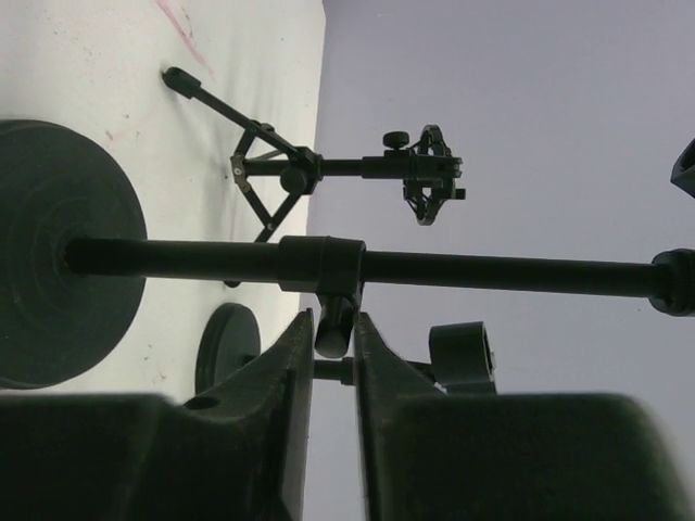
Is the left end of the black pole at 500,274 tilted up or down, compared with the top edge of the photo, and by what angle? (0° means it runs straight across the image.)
3 deg up.
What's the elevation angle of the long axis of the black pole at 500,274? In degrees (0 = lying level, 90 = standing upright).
88 deg.
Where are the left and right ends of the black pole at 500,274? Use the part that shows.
361,267 and 670,283
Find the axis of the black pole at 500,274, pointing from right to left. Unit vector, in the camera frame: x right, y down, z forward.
x=-0.99, y=-0.05, z=0.11
